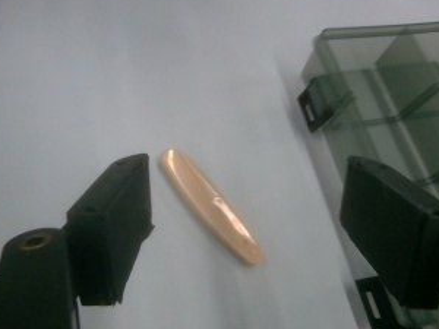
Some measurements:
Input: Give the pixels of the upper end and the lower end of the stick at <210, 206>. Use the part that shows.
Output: <164, 151> and <258, 263>
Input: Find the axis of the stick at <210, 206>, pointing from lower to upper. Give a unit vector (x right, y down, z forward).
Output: x=-0.65, y=-0.72, z=0.26
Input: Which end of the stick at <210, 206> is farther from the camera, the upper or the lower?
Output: the upper end
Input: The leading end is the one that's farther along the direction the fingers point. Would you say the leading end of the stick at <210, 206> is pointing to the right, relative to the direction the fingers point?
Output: nope
